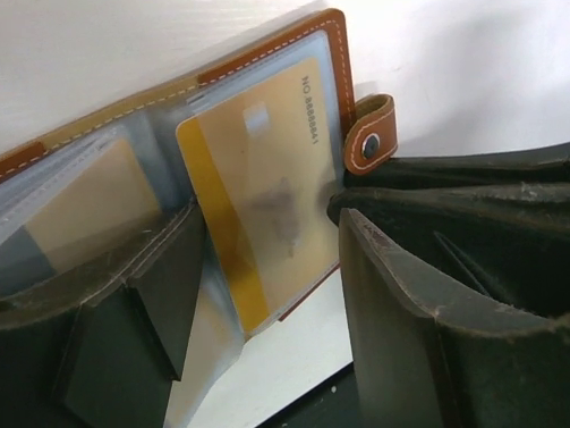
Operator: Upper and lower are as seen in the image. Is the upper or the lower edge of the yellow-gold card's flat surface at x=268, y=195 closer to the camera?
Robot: the upper edge
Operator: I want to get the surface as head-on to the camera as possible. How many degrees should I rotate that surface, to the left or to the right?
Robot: turn it to the left by 42°
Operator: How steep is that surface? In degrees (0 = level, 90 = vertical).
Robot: 3°
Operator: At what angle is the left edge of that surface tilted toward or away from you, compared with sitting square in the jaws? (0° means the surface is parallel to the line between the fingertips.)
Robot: toward me by 42°
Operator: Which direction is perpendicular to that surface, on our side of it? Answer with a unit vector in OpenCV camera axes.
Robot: [0.66, 0.31, -0.68]
